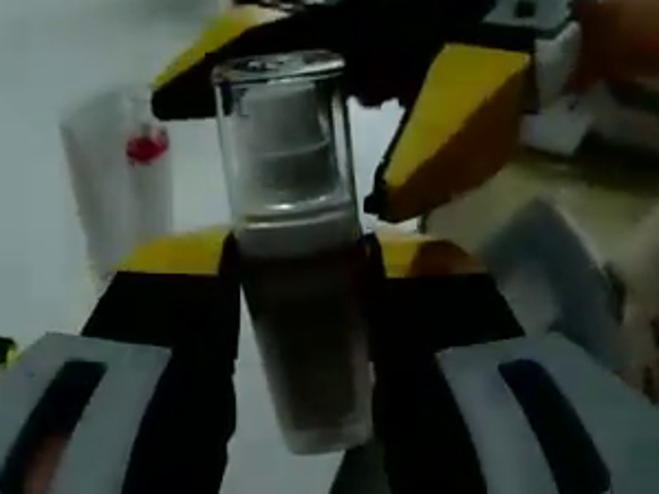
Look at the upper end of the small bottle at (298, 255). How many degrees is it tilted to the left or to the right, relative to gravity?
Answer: left by 18 deg
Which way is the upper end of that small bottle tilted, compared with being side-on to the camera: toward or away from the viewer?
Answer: toward
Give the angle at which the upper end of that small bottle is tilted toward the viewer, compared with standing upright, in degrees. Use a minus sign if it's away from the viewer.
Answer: -8
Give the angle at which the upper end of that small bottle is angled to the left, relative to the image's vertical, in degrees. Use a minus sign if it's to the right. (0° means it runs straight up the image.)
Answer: 9
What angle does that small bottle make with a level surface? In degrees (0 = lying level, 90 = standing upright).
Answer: 70 deg
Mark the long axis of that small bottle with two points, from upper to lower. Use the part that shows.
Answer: (269, 55) and (329, 450)
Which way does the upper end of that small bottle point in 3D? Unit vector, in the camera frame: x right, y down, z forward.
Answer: x=-0.10, y=-0.82, z=-0.56
